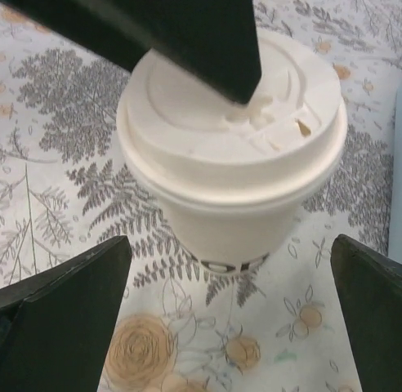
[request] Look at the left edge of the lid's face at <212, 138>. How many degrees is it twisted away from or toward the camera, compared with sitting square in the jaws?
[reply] 0 degrees
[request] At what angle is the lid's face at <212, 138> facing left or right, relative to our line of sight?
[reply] 4 degrees left
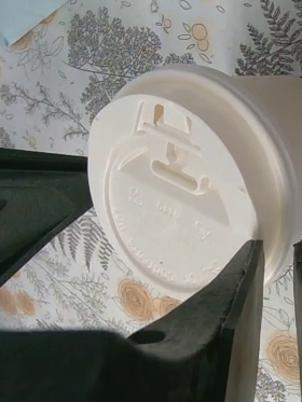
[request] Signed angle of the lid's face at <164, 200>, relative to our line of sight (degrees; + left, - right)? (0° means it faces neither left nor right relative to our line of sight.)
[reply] 38
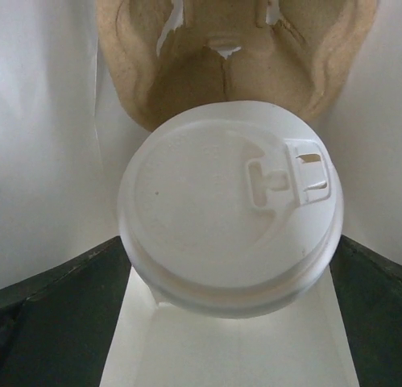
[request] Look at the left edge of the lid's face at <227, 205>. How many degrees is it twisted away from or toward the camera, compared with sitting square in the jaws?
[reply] 3 degrees away from the camera
